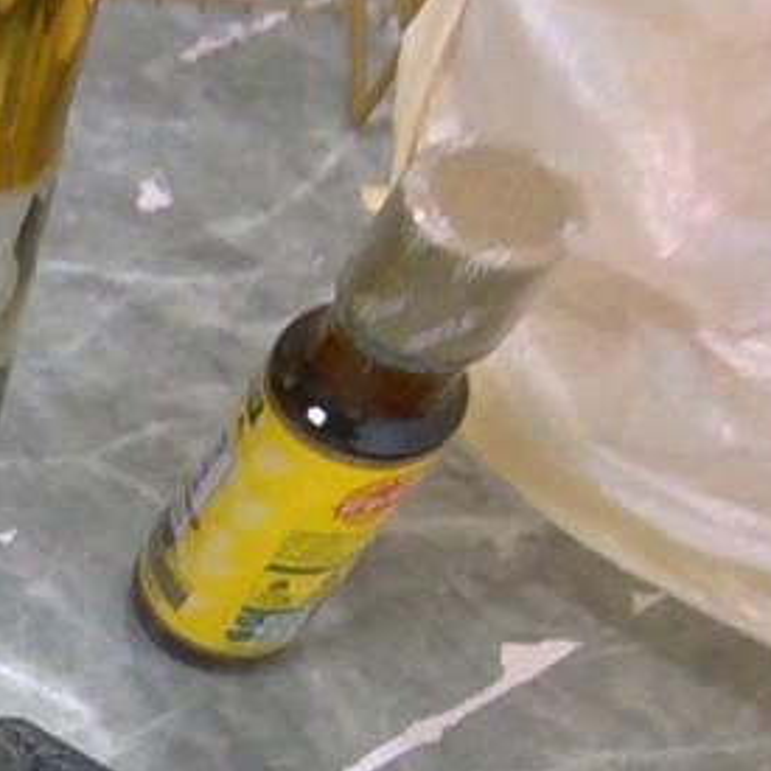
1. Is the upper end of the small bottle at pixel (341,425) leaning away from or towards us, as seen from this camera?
Towards
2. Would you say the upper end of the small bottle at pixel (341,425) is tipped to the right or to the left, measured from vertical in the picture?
Right
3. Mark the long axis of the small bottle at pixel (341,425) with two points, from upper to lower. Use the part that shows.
(529,154) and (180,657)
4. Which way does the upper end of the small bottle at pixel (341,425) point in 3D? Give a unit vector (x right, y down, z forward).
[0.38, -0.62, -0.69]
